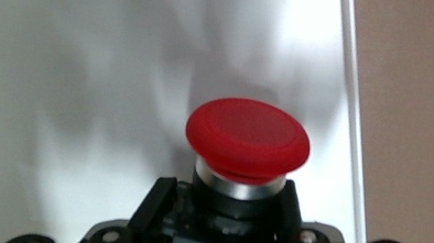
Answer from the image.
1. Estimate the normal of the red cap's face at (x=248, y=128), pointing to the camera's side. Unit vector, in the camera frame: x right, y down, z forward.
[0.15, -0.79, -0.59]
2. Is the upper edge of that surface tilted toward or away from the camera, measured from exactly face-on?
away
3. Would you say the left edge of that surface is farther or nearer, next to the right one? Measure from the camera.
nearer
